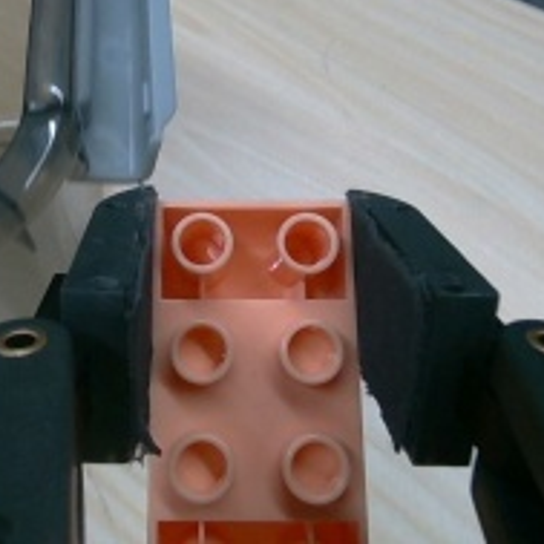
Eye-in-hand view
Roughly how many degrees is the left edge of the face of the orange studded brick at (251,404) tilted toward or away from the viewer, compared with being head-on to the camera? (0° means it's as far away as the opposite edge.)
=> Toward the viewer by 3 degrees
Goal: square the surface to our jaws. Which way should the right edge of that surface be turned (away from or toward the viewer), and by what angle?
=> Turn it away from the viewer by 2 degrees
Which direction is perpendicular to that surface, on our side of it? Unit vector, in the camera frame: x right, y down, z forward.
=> [0.08, -0.21, -0.97]
